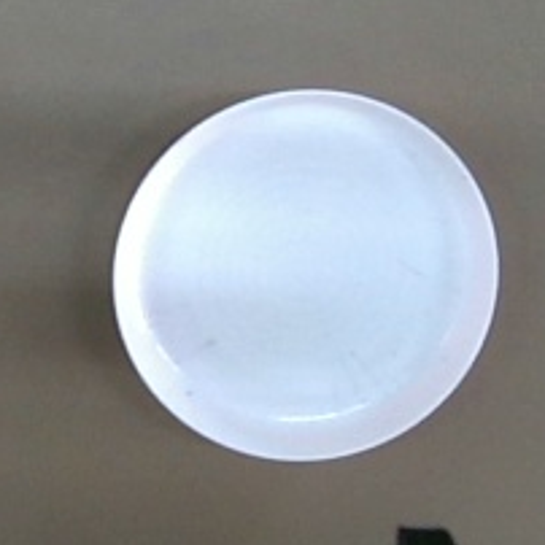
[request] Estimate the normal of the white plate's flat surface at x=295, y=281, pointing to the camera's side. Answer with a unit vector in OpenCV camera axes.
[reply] x=0.11, y=0.27, z=-0.96
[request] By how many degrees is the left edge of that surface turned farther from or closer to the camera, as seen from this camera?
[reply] Closer by 8°
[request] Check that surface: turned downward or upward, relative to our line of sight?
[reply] Down
